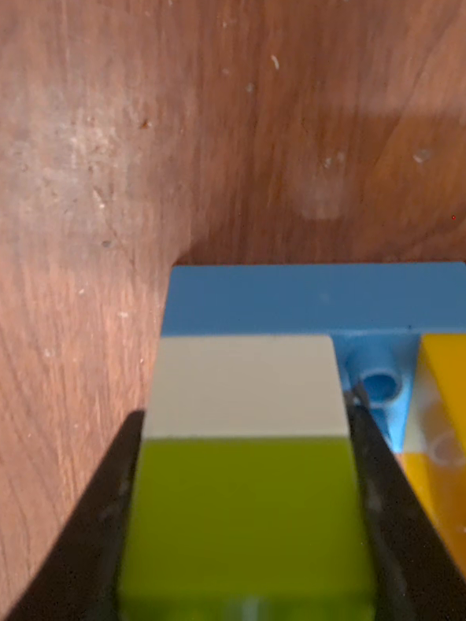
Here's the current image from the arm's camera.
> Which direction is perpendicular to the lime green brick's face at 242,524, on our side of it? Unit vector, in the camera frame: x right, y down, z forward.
(-0.04, -0.69, -0.72)
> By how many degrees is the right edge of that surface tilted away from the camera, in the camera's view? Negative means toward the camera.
-2
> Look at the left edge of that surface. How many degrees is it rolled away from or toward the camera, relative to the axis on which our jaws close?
0 deg
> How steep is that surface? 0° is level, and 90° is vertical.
85 deg
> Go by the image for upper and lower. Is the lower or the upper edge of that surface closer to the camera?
the lower edge
